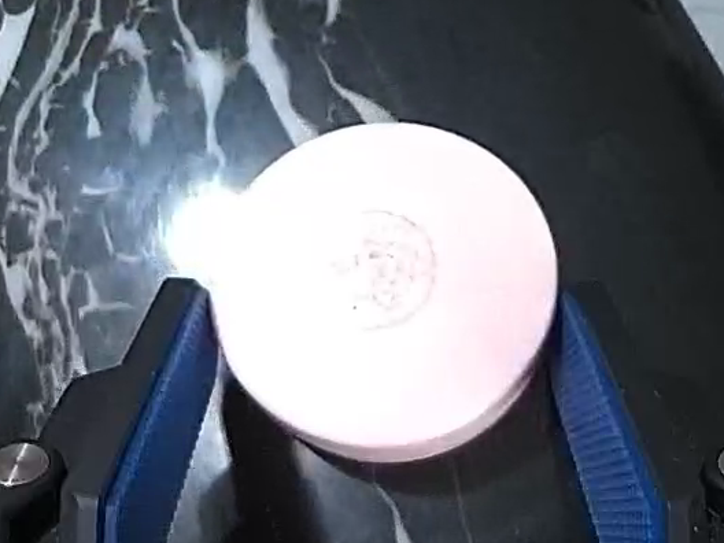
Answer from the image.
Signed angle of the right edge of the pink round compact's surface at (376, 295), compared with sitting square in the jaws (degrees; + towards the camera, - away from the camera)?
6
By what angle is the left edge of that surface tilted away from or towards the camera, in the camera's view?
6° away
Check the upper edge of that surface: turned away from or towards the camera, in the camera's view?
away
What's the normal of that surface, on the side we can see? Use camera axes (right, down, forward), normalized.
[-0.12, -0.37, -0.92]
